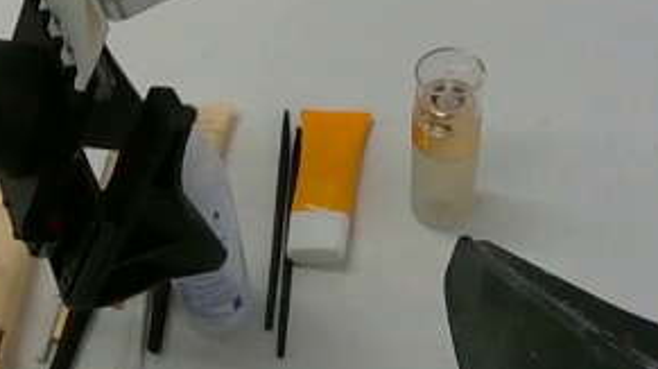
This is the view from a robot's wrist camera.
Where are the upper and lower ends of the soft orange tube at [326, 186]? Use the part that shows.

[339, 107] and [312, 266]

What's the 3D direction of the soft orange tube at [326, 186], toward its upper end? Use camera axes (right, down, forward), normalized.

(0.13, -0.75, 0.65)

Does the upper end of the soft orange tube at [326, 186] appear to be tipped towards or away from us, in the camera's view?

away from us

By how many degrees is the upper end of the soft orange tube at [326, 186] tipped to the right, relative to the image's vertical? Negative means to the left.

9

